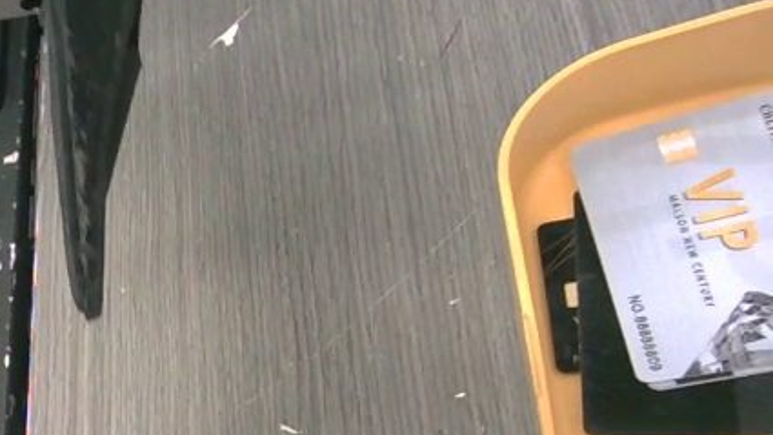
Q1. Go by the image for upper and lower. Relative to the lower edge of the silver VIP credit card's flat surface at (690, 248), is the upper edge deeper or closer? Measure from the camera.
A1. deeper

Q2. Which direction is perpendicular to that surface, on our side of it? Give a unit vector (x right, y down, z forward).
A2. [-0.17, -0.46, -0.87]

